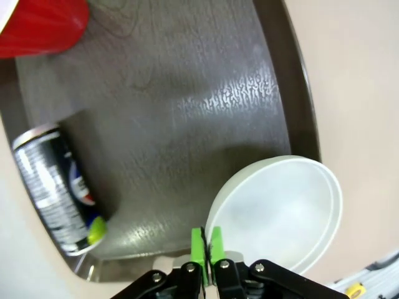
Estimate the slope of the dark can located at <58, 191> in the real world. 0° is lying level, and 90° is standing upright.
4°
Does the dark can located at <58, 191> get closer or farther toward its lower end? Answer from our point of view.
farther
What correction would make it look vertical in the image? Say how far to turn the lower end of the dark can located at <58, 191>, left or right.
turn it 25° left
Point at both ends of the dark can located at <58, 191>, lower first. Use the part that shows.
<89, 250> and <33, 129>
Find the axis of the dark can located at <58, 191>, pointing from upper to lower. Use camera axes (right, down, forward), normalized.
[0.31, 0.93, 0.20]
